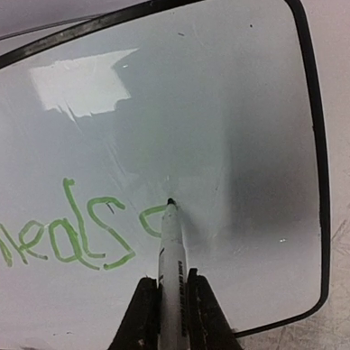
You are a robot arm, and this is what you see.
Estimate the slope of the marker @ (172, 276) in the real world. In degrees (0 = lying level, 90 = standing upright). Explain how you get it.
Ends: upper (170, 202); lower (173, 349)
Axis, lower to upper (right, down, forward): (-0.02, -0.26, 0.96)
Up: (-0.23, -0.48, -0.84)
Result: 43°
